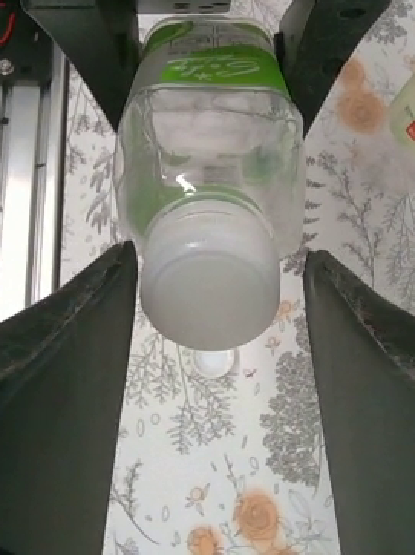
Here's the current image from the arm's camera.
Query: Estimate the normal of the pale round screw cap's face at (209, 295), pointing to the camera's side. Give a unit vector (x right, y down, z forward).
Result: x=0.06, y=0.60, z=-0.80
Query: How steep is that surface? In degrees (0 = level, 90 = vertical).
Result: 50 deg.
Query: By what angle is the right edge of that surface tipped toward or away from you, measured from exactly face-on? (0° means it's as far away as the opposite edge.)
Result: 4 deg away from me.
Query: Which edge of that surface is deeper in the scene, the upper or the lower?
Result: The lower edge.
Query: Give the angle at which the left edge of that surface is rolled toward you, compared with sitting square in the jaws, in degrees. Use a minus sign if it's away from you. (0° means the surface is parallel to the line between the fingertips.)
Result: 5
